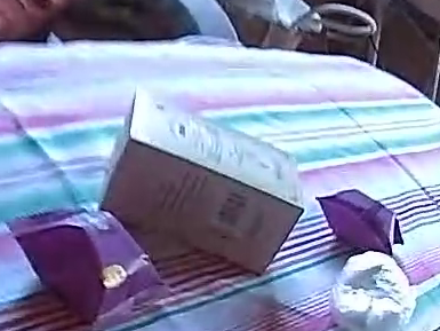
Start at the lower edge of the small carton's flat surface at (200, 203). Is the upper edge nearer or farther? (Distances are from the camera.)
Nearer.

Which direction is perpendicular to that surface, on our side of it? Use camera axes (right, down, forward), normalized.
(0.00, 0.53, -0.85)

